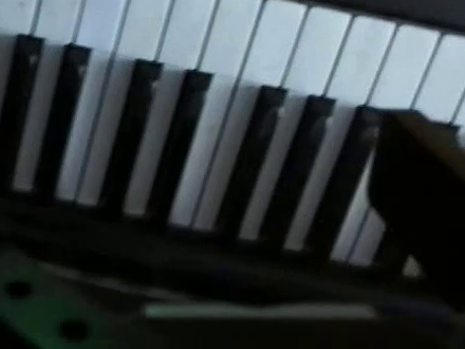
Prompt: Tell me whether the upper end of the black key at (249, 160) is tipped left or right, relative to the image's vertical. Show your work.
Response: Ends: upper (275, 85); lower (224, 235)
Result: Right.

